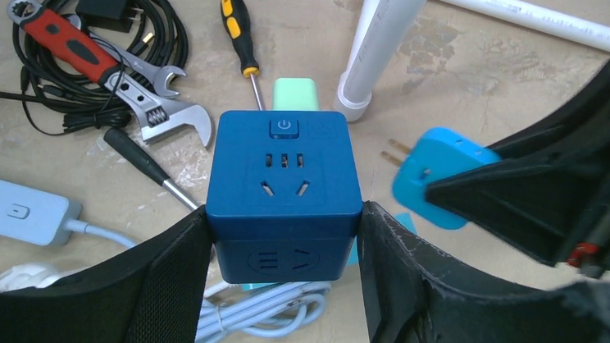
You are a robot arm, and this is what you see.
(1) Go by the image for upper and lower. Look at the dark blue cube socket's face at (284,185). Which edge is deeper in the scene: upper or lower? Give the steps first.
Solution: Normal (right, down, forward): x=0.06, y=-0.60, z=-0.79
Result: Upper.
